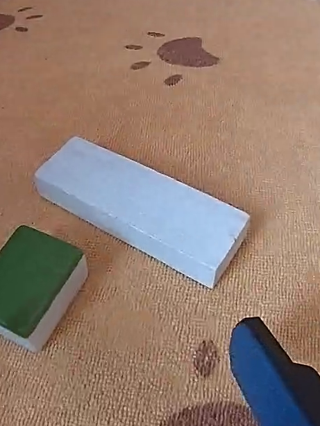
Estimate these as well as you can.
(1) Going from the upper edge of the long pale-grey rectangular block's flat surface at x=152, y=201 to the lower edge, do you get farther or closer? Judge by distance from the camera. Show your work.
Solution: Normal (right, down, forward): [-0.04, -0.58, -0.81]
Result: closer
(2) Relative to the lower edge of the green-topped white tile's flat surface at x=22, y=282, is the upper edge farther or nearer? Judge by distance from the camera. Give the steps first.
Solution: Normal (right, down, forward): [0.02, -0.59, -0.80]
Result: farther
